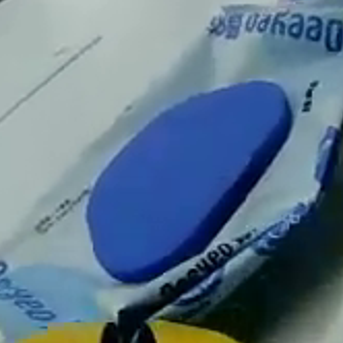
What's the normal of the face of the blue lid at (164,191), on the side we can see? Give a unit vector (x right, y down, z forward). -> [-0.36, -0.67, -0.65]
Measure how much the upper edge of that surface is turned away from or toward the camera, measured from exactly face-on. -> 44 degrees away from the camera
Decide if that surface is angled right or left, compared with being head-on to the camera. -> left
